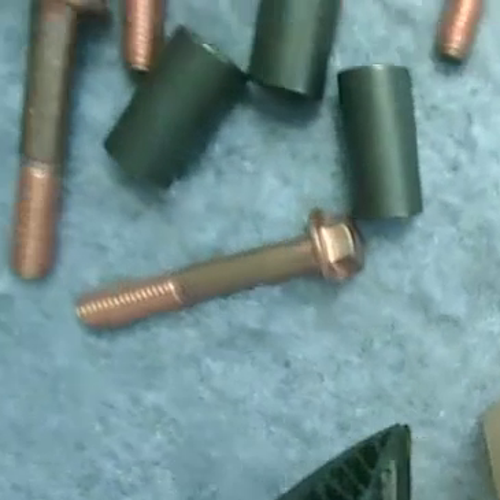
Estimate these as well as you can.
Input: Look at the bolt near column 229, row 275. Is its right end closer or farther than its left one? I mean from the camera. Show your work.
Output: Ends: right column 360, row 238; left column 78, row 318
Axis, left to right (right, down, forward): x=0.89, y=-0.28, z=-0.36
Result: Closer
